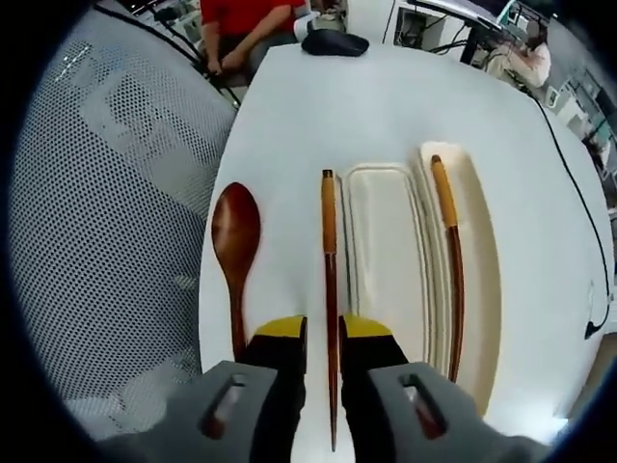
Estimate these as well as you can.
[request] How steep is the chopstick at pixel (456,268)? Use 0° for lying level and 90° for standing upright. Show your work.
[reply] Ends: upper (433,155); lower (451,381)
Axis, lower to upper (right, down, forward): (0.02, -0.96, 0.27)
Up: (-0.12, -0.27, -0.95)
Result: 0°
